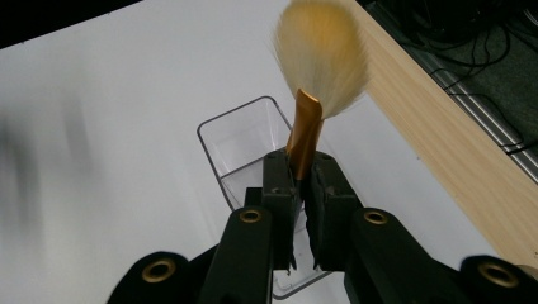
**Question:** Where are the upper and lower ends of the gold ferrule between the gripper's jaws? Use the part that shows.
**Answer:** <313, 92> and <297, 180>

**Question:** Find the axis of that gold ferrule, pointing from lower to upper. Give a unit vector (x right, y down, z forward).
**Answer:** (0.07, -0.77, -0.64)

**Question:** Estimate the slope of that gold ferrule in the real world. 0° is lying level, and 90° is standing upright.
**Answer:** 63 degrees

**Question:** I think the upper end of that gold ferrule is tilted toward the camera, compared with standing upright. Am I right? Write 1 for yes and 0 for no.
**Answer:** 0

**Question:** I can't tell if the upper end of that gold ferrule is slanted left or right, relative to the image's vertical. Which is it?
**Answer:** Right

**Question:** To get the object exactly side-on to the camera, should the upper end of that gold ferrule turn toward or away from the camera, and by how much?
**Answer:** Turn it 37 degrees away from the camera

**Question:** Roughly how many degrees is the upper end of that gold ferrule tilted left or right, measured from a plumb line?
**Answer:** 3 degrees right

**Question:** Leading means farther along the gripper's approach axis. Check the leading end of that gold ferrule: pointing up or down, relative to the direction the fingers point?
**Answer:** Down

